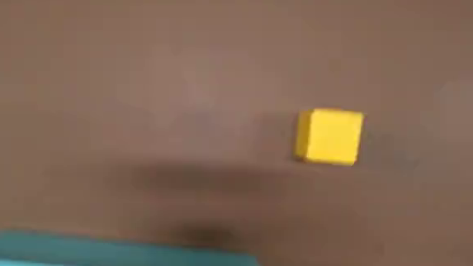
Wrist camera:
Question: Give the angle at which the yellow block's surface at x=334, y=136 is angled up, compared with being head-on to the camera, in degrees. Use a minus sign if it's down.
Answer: -4

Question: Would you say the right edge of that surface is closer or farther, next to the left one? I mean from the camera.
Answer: farther

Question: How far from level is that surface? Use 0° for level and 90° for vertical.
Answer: 3 degrees

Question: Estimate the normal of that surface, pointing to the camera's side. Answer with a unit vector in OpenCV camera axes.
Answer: (0.10, 0.05, -0.99)

